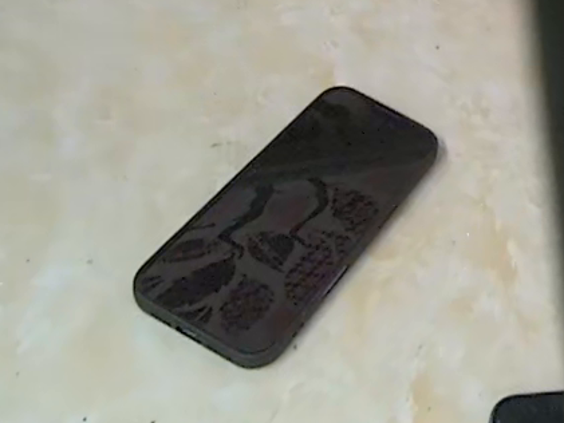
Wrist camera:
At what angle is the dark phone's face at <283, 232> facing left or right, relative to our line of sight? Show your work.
Normal (right, down, forward): x=0.02, y=-0.60, z=-0.80
Result: right by 1 deg
